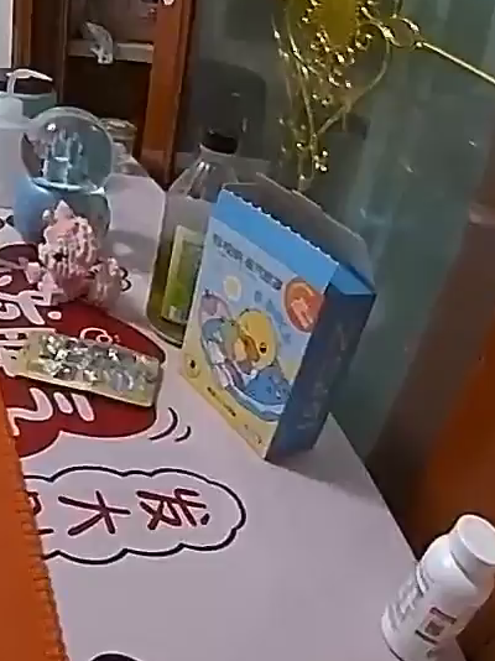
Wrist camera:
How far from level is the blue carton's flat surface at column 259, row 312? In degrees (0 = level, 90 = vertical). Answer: 89°
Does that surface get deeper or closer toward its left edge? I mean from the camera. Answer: Deeper
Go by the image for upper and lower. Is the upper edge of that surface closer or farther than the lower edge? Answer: Closer
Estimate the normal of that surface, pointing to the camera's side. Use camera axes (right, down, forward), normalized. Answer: (-0.70, 0.14, -0.70)
